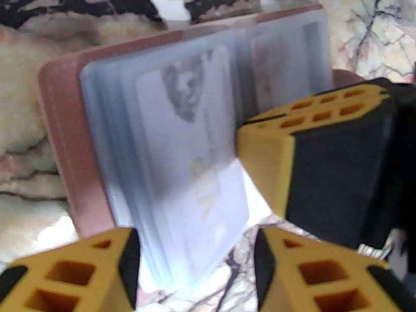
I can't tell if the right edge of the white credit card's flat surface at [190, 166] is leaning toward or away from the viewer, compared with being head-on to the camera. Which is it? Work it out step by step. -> Normal (right, down, forward): x=0.78, y=0.16, z=-0.61
Result: away
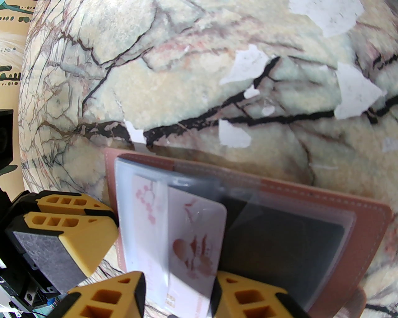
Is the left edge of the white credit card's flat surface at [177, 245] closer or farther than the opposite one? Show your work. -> Normal (right, down, forward): x=-0.57, y=0.10, z=-0.81
Result: farther
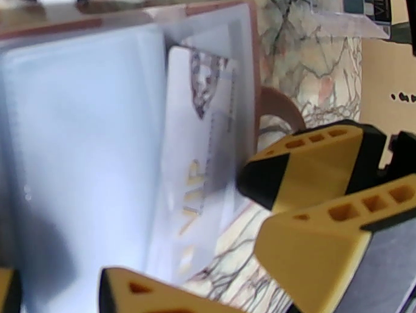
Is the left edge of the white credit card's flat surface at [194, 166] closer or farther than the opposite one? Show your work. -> Normal (right, down, forward): x=0.88, y=0.17, z=-0.45
Result: closer
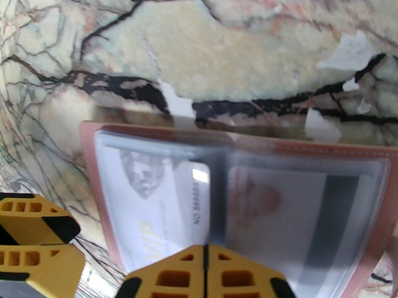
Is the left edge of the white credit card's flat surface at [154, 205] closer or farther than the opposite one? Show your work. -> Normal (right, down, forward): x=-0.40, y=0.29, z=-0.87
Result: farther
